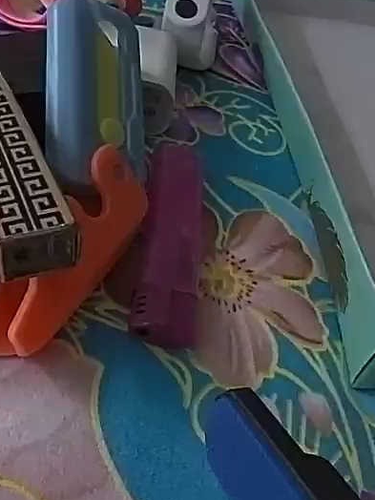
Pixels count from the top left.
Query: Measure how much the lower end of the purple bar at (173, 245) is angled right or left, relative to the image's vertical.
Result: Left by 4 degrees
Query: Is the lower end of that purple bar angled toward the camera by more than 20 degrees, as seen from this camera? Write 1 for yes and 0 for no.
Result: 1
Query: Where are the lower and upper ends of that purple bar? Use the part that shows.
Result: (163, 347) and (177, 143)
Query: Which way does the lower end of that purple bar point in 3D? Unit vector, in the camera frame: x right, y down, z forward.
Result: (-0.04, 0.76, -0.64)
